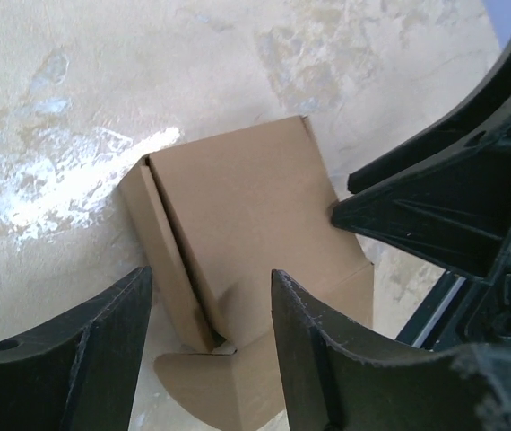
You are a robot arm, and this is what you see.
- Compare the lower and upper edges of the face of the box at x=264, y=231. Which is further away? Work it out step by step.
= Normal (right, down, forward): (0.47, -0.27, -0.84)
Result: The upper edge.
